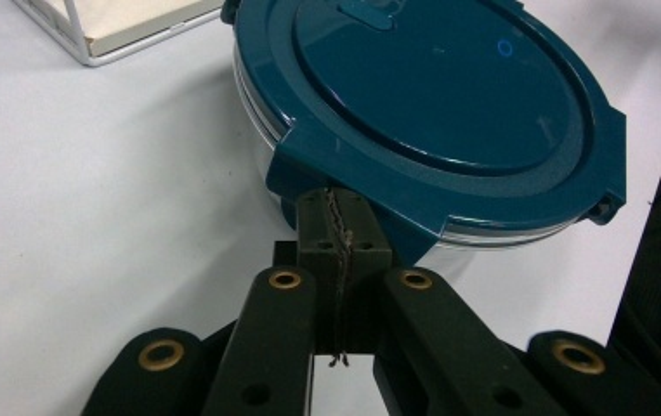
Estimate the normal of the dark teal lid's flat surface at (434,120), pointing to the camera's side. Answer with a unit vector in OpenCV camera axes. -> x=0.28, y=-0.47, z=-0.84
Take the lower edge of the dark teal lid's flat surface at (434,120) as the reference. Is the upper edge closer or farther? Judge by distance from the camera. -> Farther.
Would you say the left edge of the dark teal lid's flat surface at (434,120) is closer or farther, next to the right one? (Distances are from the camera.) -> Closer.
